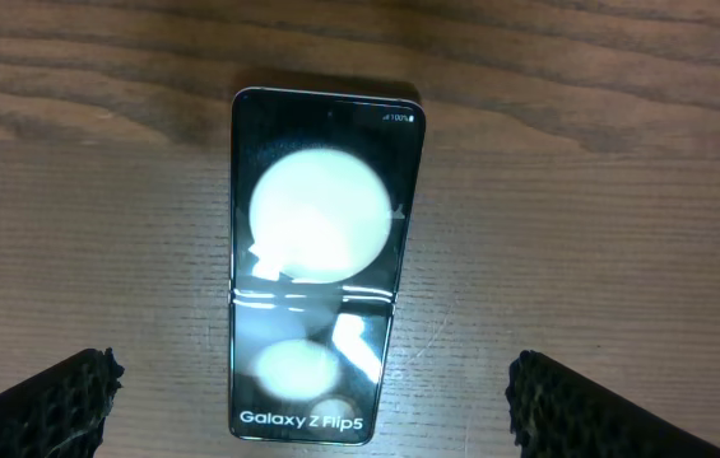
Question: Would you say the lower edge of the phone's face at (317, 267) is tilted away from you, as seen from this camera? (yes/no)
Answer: Yes.

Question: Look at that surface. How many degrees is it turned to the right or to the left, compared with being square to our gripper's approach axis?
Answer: 0°.

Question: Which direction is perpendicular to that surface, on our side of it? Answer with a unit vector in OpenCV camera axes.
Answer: (0.11, 0.34, -0.93)

